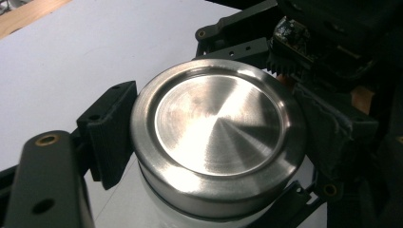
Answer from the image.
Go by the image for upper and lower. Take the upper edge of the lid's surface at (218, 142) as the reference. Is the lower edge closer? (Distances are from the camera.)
Yes.
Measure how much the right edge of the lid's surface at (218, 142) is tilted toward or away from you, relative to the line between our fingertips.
1° away.
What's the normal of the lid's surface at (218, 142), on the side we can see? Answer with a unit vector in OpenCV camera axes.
(0.01, -0.54, -0.84)
